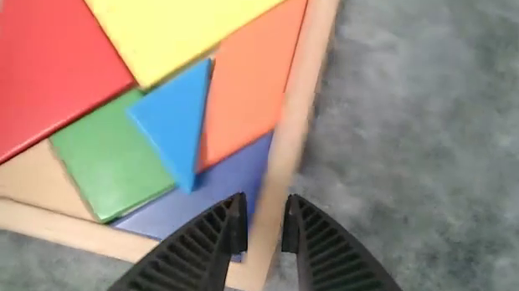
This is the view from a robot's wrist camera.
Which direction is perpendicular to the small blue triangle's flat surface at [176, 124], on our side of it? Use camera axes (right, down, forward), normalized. [-0.03, 0.01, -1.00]
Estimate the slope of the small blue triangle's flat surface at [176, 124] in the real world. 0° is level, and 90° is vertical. 3°
